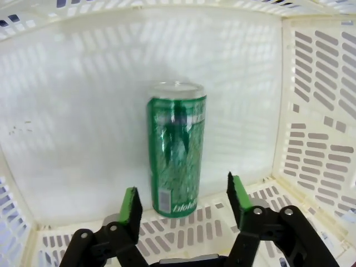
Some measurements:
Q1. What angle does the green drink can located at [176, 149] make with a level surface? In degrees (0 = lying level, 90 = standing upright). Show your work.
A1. Ends: upper [177, 80]; lower [175, 217]
Axis, lower to upper (right, down, forward): [0.02, -0.93, -0.37]
Up: [0.26, 0.34, -0.90]
Result: 1 degree

